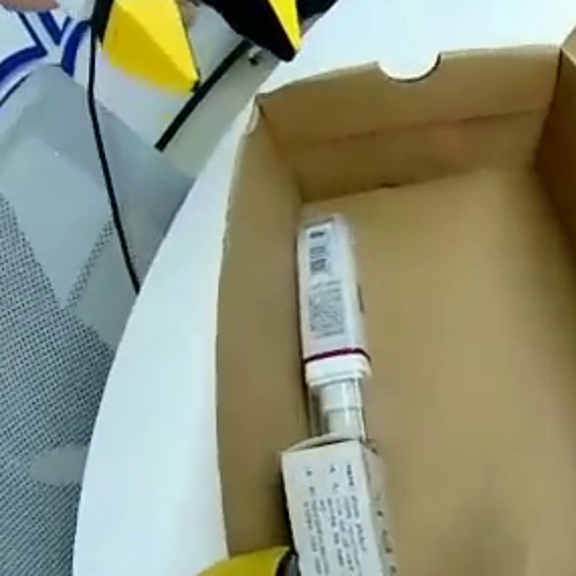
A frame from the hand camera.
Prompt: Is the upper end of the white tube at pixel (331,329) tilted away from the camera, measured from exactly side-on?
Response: Yes.

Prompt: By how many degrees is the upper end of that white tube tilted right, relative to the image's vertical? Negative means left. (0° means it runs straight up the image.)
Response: -4

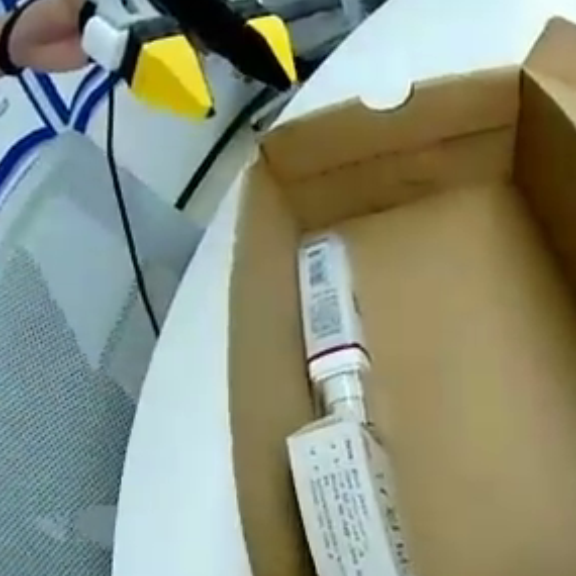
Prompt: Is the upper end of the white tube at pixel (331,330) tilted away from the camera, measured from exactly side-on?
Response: Yes.

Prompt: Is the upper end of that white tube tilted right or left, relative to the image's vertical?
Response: Left.

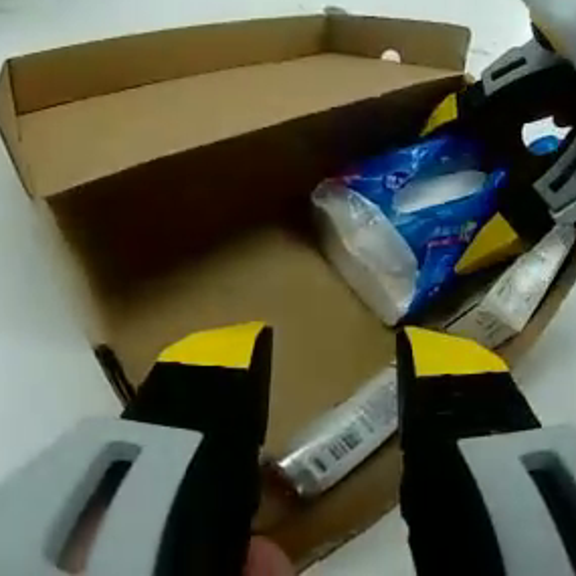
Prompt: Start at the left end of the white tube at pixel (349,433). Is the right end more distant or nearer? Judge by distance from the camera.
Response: More distant.

